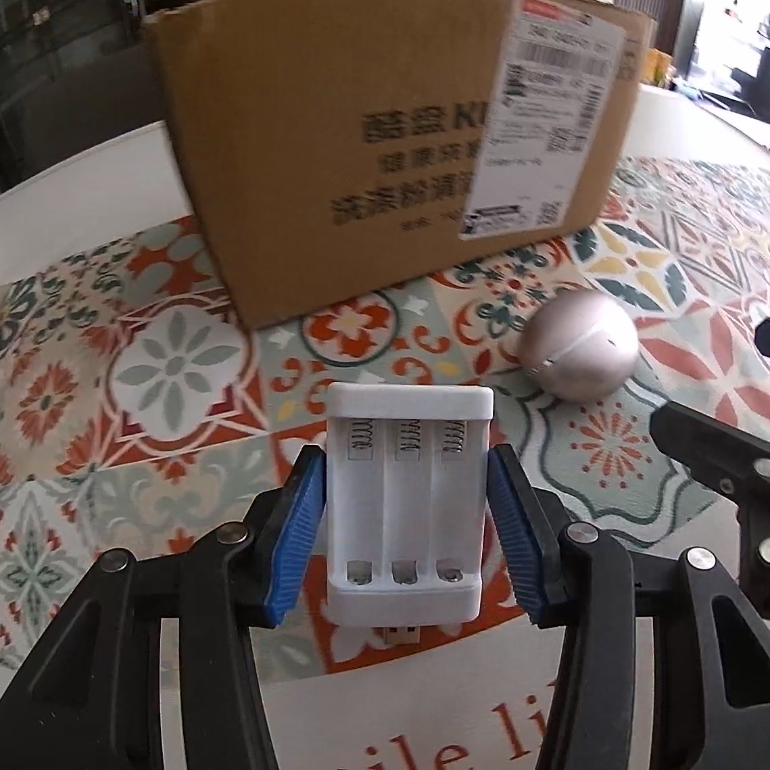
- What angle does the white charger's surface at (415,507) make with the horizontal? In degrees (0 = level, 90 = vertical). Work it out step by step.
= Normal (right, down, forward): (0.00, -0.17, -0.99)
Up: (-0.03, -0.53, -0.84)
Result: 23°
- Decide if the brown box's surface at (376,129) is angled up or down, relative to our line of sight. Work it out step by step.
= Normal (right, down, forward): (0.38, 0.78, -0.50)
Result: Down
